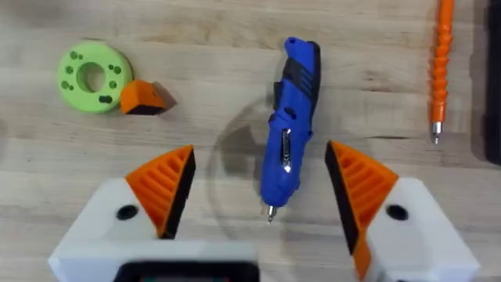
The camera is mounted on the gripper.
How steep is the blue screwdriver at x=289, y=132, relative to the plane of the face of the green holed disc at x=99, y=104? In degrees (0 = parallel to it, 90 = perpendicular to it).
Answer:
2 degrees.
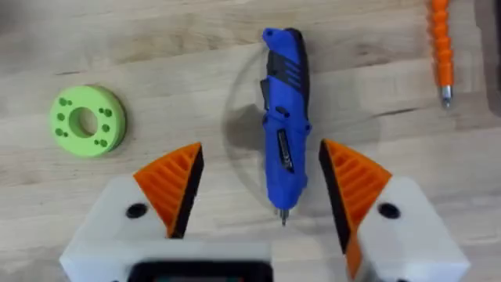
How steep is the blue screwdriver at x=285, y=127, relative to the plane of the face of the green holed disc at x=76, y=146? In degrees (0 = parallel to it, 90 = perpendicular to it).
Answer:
2 degrees.
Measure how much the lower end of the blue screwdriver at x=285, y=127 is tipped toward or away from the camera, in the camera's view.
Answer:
5 degrees away from the camera.
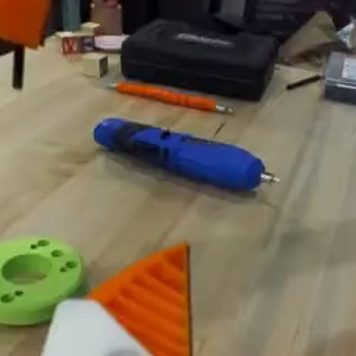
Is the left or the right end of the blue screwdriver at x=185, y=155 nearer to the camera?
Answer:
The right end.
